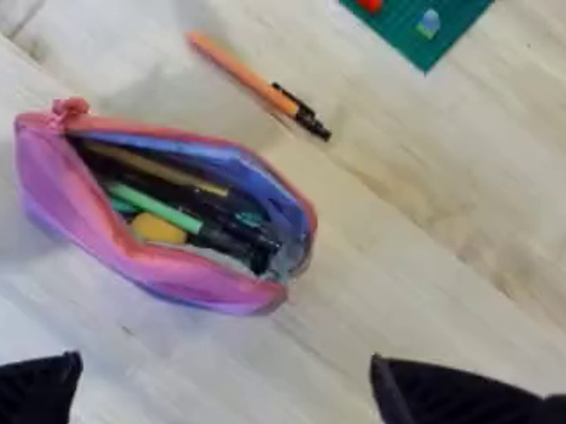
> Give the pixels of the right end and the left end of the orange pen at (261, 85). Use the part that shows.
(331, 135) and (187, 33)
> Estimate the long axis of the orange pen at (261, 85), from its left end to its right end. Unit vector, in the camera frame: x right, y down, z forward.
(0.81, 0.58, -0.10)
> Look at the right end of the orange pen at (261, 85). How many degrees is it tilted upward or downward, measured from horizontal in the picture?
Down by 35°
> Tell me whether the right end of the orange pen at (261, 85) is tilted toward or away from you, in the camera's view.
Toward
